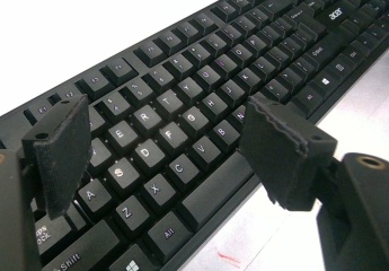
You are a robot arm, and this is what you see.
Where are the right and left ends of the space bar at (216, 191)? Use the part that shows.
(247, 160) and (185, 220)
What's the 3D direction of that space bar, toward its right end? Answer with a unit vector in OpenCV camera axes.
x=0.67, y=-0.53, z=0.52
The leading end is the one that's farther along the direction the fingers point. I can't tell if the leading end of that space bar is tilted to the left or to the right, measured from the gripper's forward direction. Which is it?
right
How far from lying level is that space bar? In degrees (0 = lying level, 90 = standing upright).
2°
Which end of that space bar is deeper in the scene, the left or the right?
right
